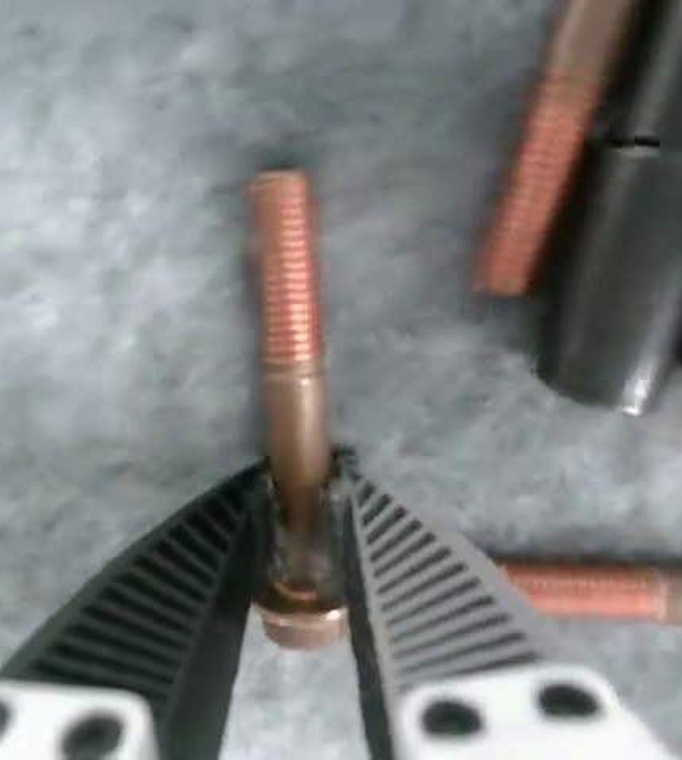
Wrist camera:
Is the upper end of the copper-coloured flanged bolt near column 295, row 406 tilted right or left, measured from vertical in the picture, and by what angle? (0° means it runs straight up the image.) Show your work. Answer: Ends: upper column 284, row 170; lower column 307, row 648
Result: 3° left
